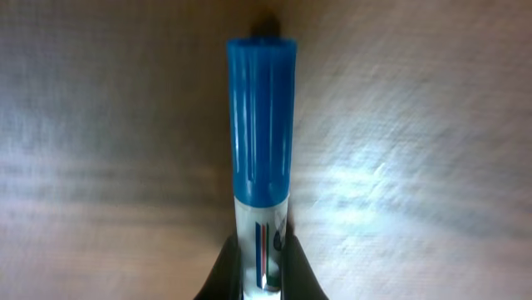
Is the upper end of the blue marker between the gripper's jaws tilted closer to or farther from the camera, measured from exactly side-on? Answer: Closer to the camera
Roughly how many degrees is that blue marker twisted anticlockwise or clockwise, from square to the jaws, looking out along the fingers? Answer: 0°
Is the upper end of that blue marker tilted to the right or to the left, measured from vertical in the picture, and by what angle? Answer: 0°
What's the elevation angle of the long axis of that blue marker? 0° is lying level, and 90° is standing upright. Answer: 6°
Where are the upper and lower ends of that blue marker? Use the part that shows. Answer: 261,38 and 260,298
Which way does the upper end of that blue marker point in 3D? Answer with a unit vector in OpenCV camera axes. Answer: x=0.01, y=-0.91, z=-0.42
